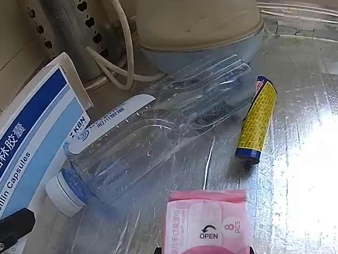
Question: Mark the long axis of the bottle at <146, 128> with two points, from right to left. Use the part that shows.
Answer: <248, 66> and <52, 202>

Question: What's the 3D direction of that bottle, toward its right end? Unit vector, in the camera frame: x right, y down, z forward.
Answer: (0.82, -0.55, 0.13)

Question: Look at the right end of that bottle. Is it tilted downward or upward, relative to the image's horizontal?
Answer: Up.

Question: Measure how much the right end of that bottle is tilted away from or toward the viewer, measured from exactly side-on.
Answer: 4° away.

